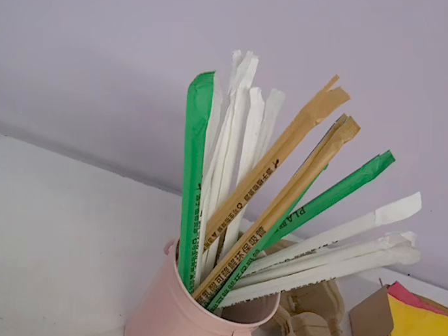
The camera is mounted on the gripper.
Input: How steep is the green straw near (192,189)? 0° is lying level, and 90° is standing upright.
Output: 66°
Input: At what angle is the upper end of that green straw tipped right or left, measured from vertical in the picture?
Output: 4° right
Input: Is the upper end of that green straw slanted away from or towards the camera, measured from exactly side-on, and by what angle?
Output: 33° towards the camera
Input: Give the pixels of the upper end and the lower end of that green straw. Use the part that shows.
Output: (200,71) and (185,291)
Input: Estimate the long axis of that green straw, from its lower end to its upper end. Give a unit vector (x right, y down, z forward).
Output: (0.10, -0.87, -0.49)
